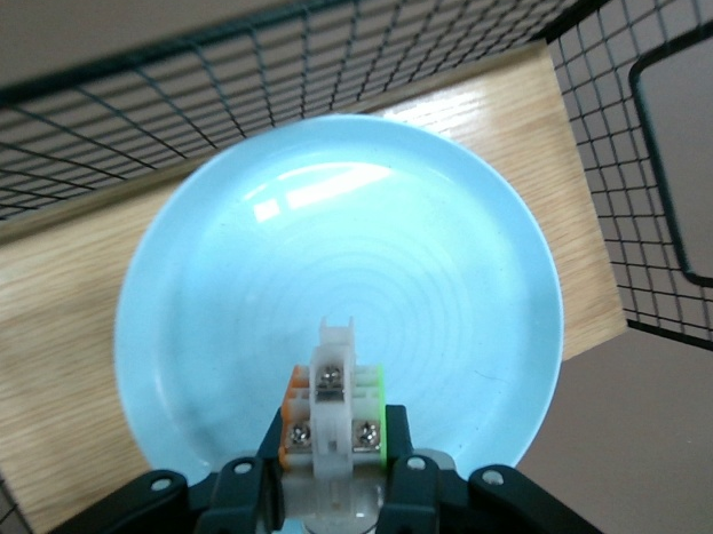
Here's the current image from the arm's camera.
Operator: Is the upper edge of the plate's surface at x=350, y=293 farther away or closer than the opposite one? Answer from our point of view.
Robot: Closer
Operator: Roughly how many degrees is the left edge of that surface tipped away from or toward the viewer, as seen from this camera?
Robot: 8° toward
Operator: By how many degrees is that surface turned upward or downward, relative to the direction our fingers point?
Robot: 2° down
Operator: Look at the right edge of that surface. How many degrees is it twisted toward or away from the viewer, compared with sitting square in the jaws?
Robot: 10° away
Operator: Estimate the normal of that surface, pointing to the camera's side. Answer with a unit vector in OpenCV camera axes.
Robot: (0.14, 0.12, -0.98)
